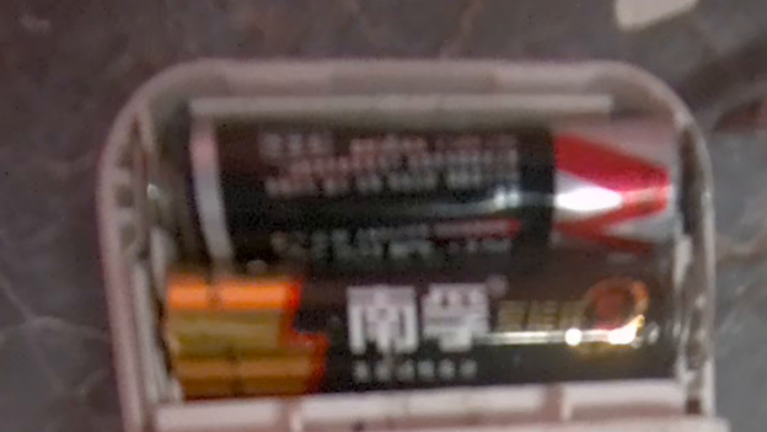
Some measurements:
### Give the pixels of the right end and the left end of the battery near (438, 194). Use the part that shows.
(679, 190) and (192, 198)

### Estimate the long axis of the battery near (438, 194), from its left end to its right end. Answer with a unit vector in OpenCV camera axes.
(1.00, -0.04, 0.02)

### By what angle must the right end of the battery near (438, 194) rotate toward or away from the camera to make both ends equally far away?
turn it toward the camera by 4 deg

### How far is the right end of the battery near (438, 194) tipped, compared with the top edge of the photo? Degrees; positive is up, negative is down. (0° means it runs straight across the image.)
1

